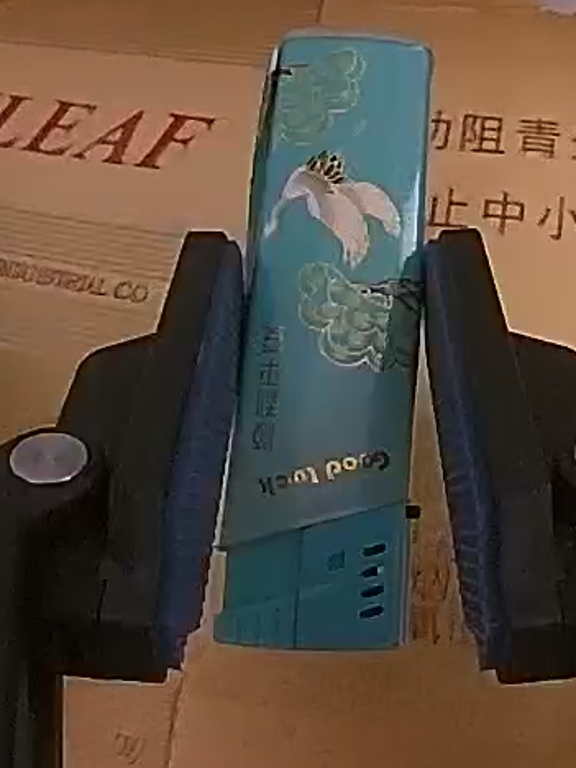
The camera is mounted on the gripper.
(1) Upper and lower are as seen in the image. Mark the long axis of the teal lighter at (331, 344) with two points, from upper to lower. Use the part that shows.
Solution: (352, 34) and (310, 650)
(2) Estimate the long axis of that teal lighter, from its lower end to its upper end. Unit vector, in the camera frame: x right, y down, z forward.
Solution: x=0.08, y=-0.98, z=0.17
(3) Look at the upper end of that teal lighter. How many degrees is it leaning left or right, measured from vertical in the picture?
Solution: 4 deg right
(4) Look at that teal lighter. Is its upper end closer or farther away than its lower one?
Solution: farther away
